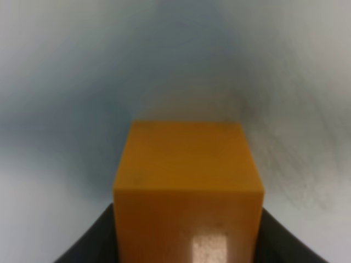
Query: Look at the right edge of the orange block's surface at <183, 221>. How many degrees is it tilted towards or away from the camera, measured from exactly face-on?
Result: Away by 3°.
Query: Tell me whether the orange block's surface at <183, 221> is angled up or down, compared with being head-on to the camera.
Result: Down.
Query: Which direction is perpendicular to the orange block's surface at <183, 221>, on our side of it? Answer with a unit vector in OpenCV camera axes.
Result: (0.02, 0.33, -0.94)
